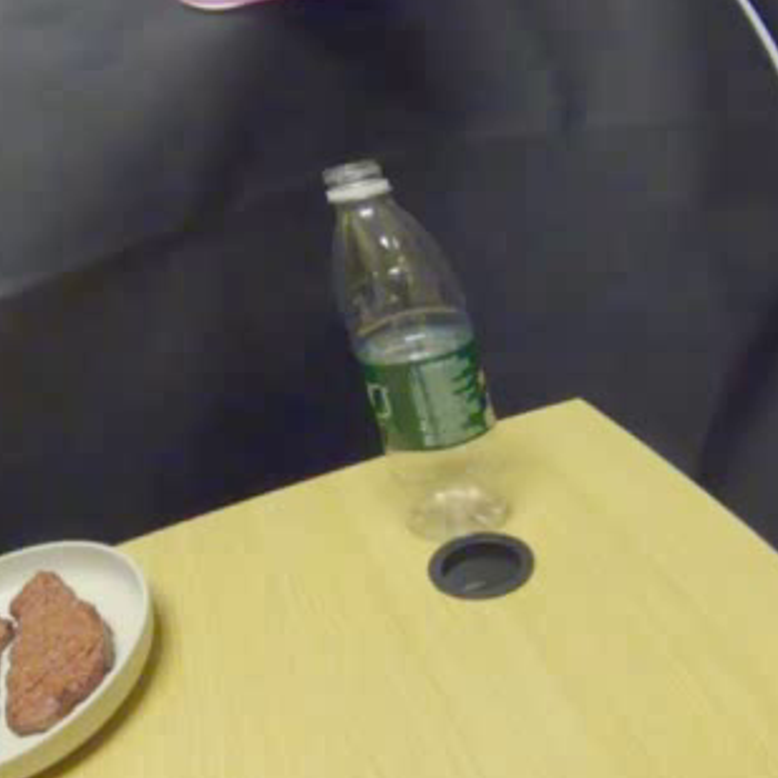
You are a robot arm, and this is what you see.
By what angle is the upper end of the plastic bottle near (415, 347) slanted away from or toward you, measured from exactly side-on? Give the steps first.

Ends: upper (355, 162); lower (456, 537)
Axis, lower to upper (right, down, forward): x=-0.19, y=-0.97, z=-0.18
Result: toward by 8 degrees

